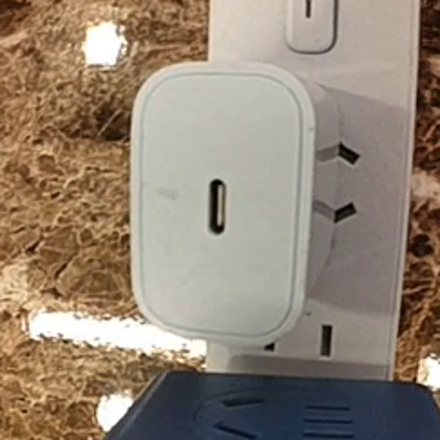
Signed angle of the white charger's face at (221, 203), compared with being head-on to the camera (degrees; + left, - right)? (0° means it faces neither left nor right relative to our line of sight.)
15
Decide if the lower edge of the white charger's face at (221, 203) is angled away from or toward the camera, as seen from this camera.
away
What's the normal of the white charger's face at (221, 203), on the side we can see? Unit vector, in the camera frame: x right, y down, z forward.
(-0.25, 0.17, -0.95)
